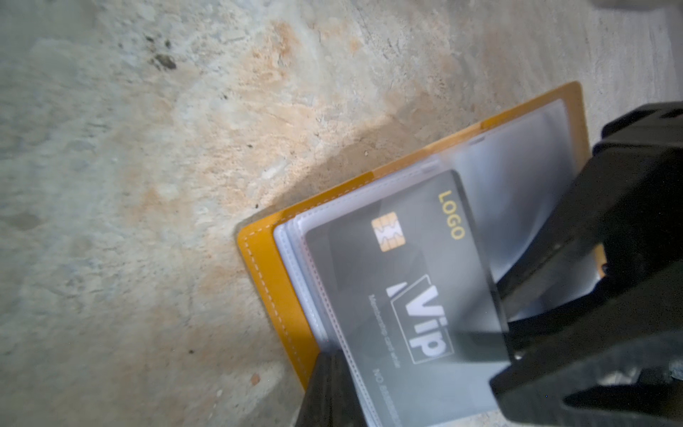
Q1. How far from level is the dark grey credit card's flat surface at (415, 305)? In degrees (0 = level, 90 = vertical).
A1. 29°

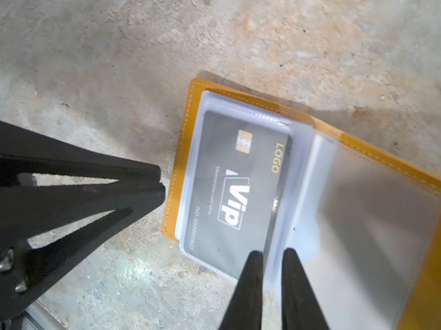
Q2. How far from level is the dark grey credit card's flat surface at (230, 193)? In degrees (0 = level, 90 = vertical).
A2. 0°

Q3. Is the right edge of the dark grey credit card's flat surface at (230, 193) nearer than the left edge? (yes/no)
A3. Yes

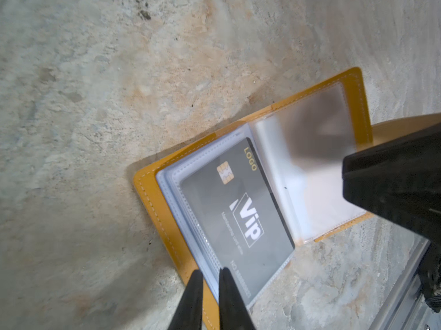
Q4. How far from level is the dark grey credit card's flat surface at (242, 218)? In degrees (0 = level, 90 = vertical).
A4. 1°

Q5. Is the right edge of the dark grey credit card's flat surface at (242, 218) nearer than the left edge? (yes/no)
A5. No

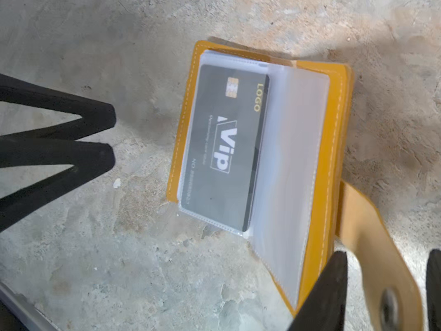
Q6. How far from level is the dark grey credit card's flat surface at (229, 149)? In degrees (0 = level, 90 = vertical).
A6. 0°

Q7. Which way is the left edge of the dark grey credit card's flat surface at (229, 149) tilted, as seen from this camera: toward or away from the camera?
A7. Away

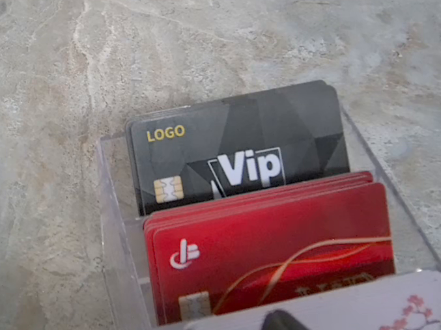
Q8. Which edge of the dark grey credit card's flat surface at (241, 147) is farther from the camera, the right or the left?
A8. Right

